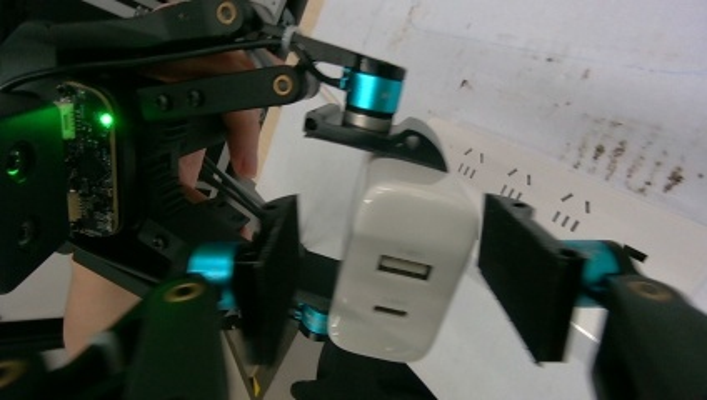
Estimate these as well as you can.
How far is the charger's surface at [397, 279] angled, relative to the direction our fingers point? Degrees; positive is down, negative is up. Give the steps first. Normal (right, down, forward): x=-0.11, y=0.35, z=-0.93
Fingers: x=-0.01, y=-0.31, z=0.95
Result: 3
